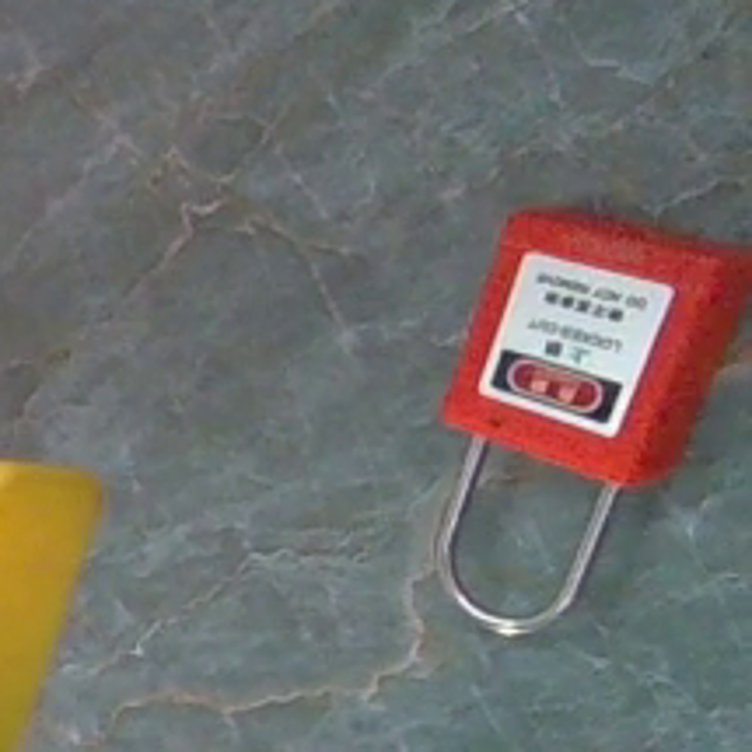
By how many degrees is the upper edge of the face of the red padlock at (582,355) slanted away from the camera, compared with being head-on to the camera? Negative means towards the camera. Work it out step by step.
Normal (right, down, forward): x=-0.49, y=0.10, z=-0.86
Result: -5
